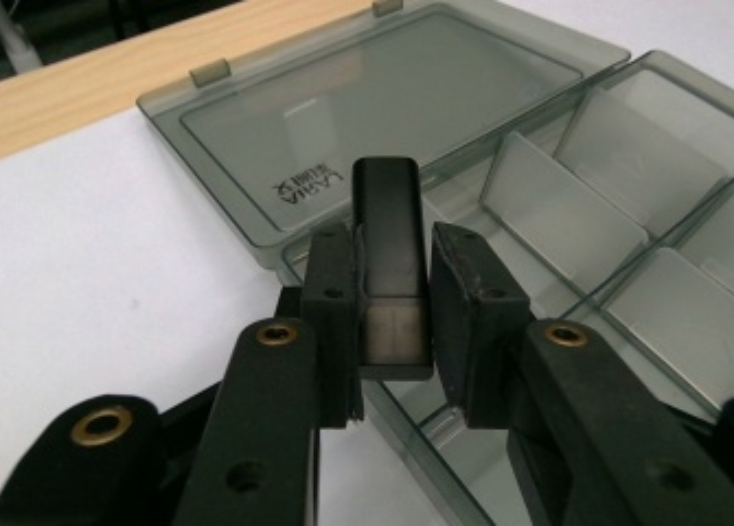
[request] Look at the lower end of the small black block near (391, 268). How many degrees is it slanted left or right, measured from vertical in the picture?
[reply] right by 1 degree
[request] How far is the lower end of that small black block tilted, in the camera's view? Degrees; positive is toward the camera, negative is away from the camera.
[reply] 24
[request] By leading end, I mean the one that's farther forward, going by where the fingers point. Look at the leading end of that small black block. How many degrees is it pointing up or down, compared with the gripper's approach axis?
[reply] up by 49 degrees
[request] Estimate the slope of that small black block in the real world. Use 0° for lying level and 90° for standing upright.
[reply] 9 degrees
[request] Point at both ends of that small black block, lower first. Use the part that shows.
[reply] (393, 380) and (389, 156)
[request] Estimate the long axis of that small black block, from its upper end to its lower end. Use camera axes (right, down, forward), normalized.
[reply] (0.00, 0.92, -0.40)
